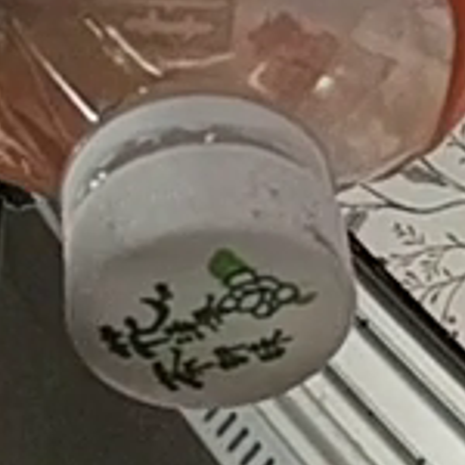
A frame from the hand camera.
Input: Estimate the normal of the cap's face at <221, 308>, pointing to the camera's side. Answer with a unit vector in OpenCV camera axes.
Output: x=0.09, y=0.62, z=-0.78
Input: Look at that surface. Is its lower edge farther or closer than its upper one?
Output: Farther.
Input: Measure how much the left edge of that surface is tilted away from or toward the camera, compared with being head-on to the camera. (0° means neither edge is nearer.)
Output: 6 degrees toward.
